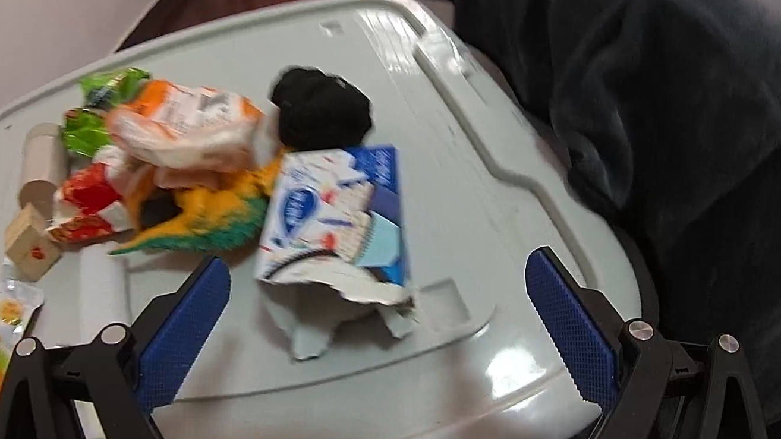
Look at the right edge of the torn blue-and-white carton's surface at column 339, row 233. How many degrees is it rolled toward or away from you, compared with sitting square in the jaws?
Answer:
toward me by 6°
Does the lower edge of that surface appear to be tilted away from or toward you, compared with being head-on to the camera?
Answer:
toward me
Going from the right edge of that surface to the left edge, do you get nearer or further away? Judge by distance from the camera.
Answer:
further away
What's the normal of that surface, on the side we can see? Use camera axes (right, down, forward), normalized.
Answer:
(-0.07, -0.58, -0.81)
